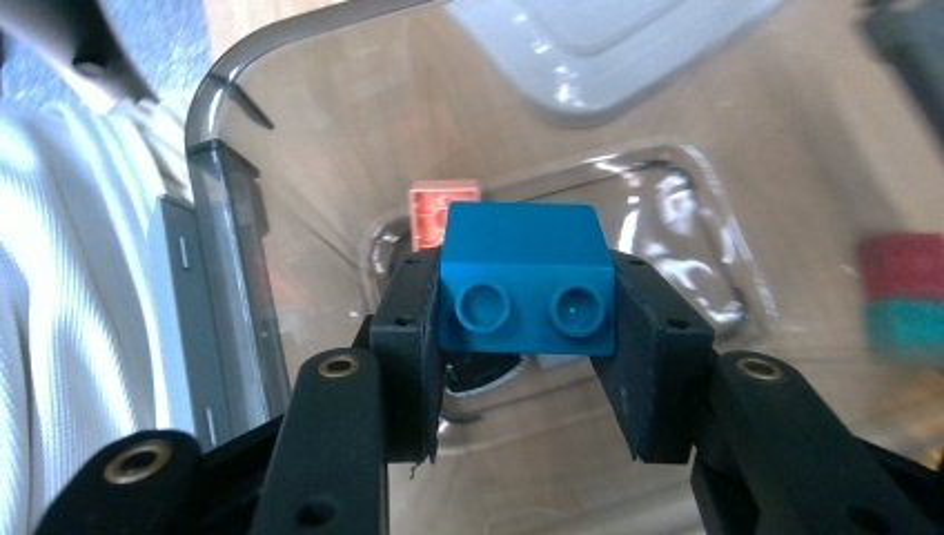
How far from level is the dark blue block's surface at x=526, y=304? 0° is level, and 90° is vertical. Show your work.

Normal (right, down, forward): x=-0.06, y=0.13, z=-0.99
Up: x=-0.01, y=-0.24, z=-0.97
Result: 22 degrees

